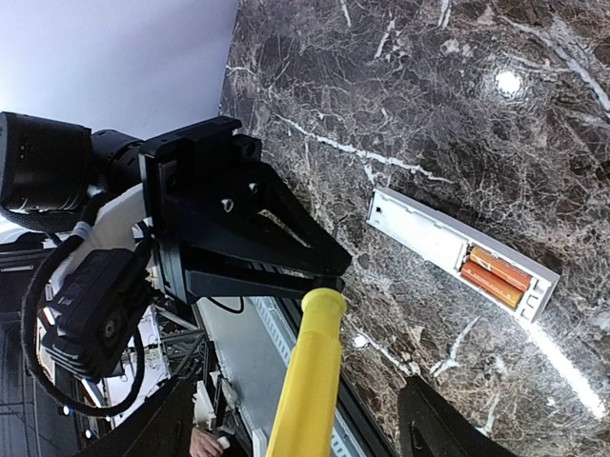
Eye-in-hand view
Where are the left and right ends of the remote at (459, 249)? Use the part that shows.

(368, 200) and (548, 303)

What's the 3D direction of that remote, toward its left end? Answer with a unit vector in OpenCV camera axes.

[-0.53, -0.40, 0.75]

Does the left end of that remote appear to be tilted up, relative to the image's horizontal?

Yes.

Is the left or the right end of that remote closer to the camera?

Right.

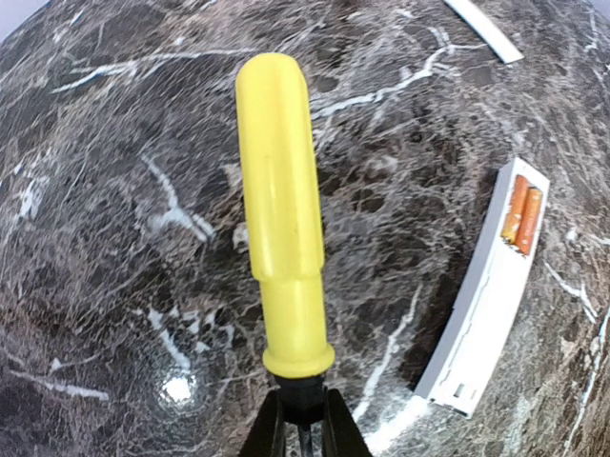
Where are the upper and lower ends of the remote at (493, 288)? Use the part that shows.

(525, 159) and (441, 411)

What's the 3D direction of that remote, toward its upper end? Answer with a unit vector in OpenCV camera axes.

[0.47, -0.84, 0.26]

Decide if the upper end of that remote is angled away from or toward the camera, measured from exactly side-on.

Away.

